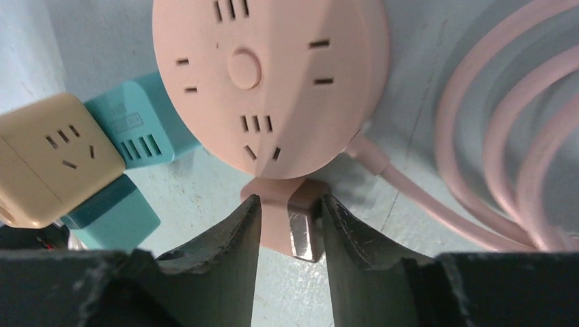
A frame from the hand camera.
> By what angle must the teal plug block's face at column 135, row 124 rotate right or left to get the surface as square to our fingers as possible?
Turn it right by 28 degrees
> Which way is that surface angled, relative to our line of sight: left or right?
Left
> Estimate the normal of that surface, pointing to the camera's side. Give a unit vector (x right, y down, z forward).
x=-0.45, y=0.46, z=-0.76
